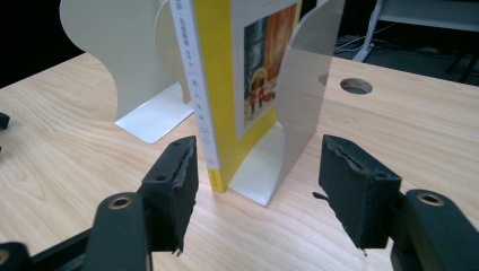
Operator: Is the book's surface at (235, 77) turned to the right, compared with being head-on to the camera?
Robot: yep
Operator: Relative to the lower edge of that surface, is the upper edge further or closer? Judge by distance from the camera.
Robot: closer
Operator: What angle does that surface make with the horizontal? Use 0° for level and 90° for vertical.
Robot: 89°
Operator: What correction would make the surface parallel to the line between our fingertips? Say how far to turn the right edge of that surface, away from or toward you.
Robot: turn it 56° toward me
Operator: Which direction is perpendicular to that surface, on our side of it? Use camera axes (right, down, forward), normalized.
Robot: [0.83, 0.37, -0.41]
